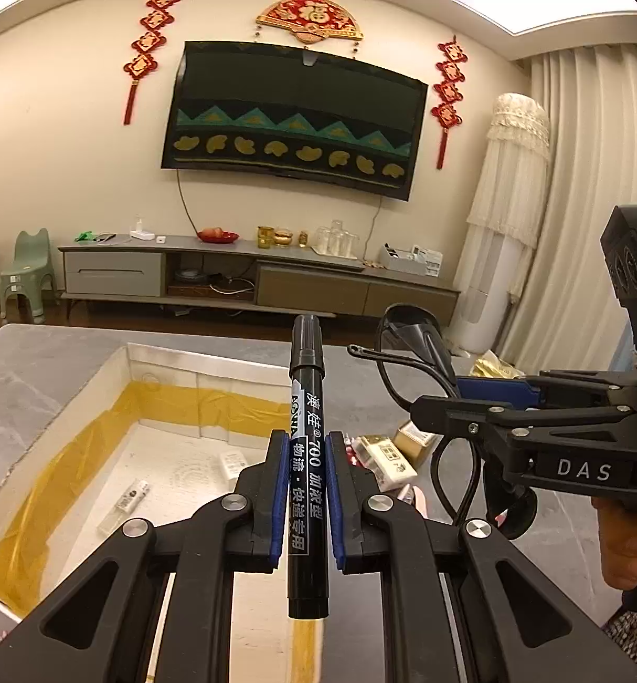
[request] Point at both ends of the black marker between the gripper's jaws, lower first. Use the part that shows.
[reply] x=308, y=619 and x=304, y=315
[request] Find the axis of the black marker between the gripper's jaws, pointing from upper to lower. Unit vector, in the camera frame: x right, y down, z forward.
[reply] (0.04, 0.76, -0.65)
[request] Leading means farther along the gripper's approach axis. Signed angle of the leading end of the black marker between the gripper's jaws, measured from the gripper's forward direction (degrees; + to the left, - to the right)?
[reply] 0
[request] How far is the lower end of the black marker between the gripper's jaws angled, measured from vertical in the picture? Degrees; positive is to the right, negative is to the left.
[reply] 1
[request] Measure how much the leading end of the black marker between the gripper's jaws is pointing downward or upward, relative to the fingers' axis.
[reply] Up by 36 degrees.
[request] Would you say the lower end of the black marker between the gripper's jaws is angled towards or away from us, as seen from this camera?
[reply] Towards.
